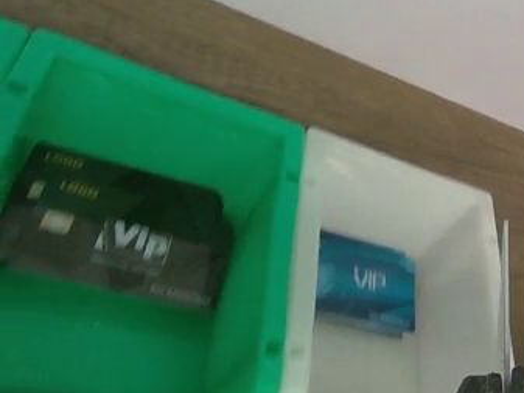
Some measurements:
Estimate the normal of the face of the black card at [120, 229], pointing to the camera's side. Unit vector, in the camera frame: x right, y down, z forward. x=0.34, y=-0.51, z=-0.79
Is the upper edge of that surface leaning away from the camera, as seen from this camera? yes
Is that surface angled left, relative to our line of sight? no
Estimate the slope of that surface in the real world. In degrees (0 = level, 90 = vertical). 2°
